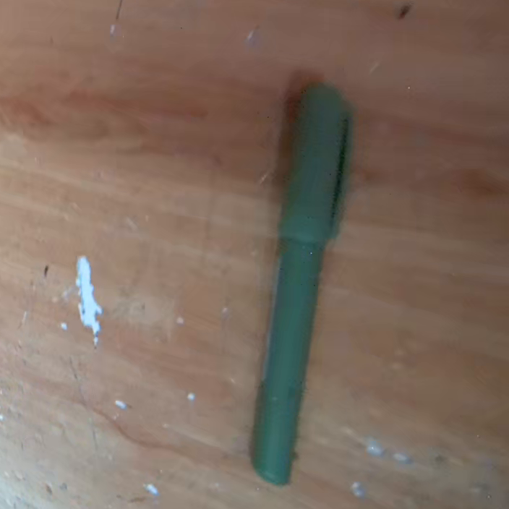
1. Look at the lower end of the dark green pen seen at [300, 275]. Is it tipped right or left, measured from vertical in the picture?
left
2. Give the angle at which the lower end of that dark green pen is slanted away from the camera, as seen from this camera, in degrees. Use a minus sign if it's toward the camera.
-3
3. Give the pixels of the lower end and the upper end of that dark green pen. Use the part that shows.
[266, 481] and [332, 82]
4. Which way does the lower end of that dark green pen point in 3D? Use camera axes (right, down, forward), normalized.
(-0.23, 0.97, -0.06)
